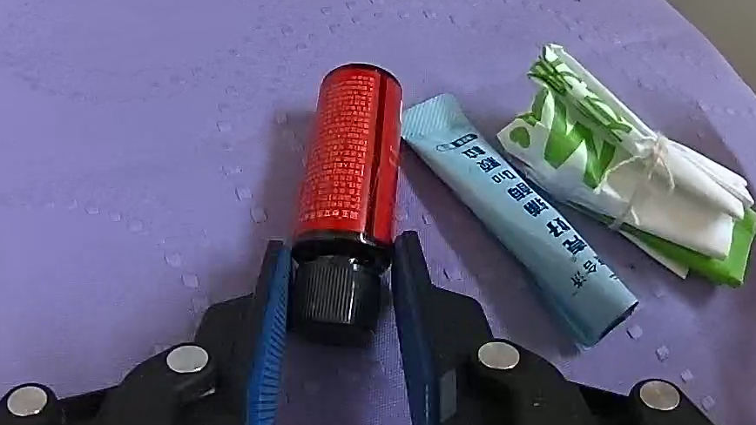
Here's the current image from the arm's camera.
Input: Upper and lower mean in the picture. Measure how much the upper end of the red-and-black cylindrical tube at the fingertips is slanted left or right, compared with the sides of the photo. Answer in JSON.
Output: {"direction": "right", "degrees": 8}
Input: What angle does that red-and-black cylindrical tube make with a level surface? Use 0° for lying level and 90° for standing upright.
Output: 8°
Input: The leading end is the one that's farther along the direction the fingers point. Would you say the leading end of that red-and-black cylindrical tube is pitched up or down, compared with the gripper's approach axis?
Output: Up
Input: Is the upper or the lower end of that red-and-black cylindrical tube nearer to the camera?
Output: The lower end
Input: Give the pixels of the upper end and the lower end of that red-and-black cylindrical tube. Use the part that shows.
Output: (368, 65) and (329, 343)
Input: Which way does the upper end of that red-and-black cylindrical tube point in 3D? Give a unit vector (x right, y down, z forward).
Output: [0.10, -0.91, 0.39]
